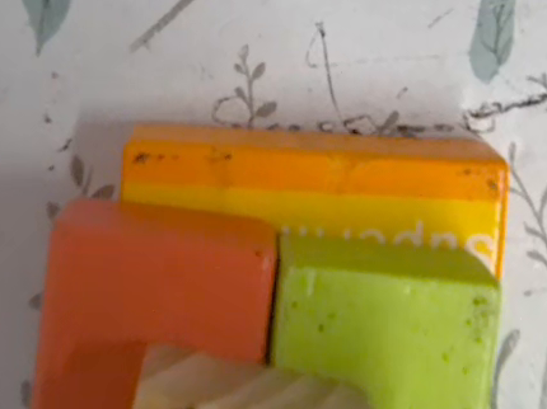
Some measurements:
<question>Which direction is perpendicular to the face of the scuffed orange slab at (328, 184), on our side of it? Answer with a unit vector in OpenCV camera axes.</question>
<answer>(0.02, 0.14, -0.99)</answer>
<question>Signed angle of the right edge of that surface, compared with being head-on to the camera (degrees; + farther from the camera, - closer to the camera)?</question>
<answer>5</answer>
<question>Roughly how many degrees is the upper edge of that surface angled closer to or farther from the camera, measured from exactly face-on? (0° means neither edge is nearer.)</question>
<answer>closer to the camera by 7 deg</answer>
